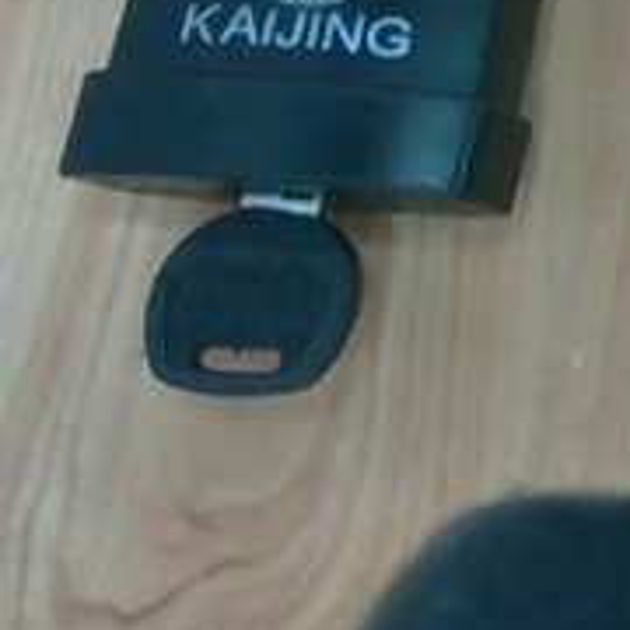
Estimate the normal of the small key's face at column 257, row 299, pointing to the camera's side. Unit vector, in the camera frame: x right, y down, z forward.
x=-0.39, y=-0.02, z=-0.92

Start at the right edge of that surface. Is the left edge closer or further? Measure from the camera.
further

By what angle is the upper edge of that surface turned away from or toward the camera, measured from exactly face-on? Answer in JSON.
{"direction": "away", "degrees": 2}

